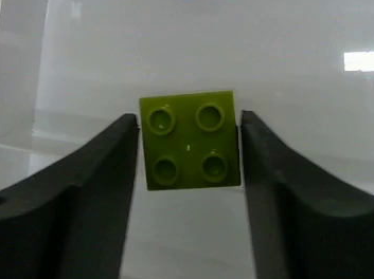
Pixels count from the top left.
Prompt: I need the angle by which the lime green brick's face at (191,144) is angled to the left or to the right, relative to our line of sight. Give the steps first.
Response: Normal (right, down, forward): [-0.15, 0.04, -0.99]
Result: 8° to the left

